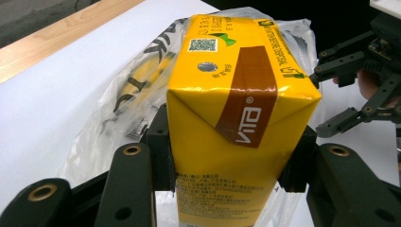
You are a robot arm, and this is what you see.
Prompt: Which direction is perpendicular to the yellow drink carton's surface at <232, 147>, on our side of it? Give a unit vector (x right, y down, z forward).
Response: [-0.05, 0.60, -0.80]

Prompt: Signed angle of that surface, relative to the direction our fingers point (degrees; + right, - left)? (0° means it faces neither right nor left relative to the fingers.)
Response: -3

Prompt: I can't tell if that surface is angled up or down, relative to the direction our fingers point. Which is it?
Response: Down

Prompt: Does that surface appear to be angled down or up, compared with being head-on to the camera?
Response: Down

